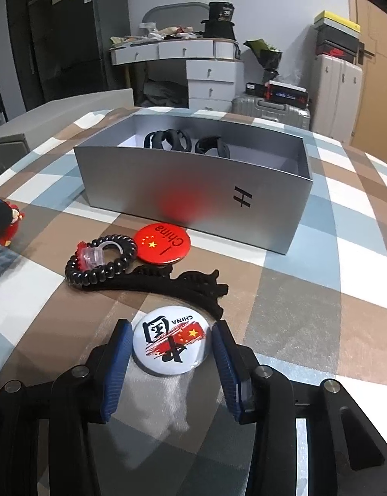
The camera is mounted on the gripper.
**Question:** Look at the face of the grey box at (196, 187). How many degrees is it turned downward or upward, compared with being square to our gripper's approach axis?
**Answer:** 36 degrees down.

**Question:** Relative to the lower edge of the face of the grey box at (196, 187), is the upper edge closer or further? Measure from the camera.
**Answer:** Closer.

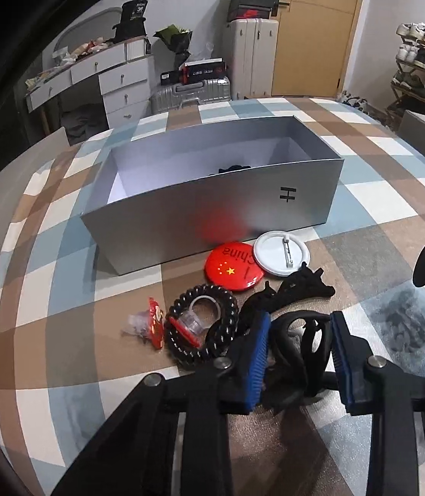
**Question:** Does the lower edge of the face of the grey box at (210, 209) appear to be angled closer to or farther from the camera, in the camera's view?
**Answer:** Farther.

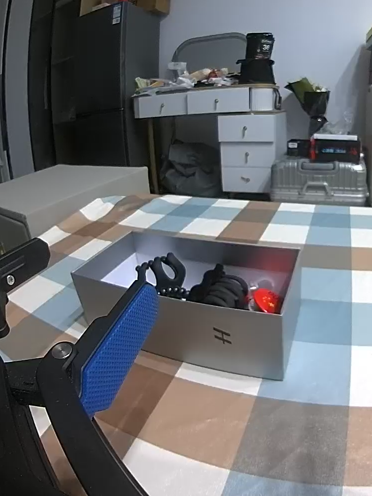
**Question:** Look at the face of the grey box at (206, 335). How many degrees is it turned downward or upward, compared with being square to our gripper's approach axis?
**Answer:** 1 degree down.

